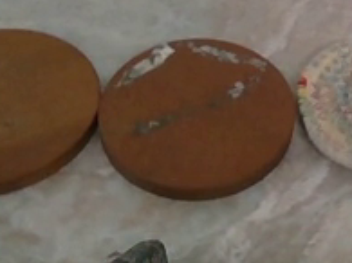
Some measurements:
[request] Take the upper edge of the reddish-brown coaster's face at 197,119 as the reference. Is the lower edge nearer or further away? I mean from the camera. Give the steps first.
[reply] Normal (right, down, forward): (-0.02, -0.59, -0.80)
Result: nearer
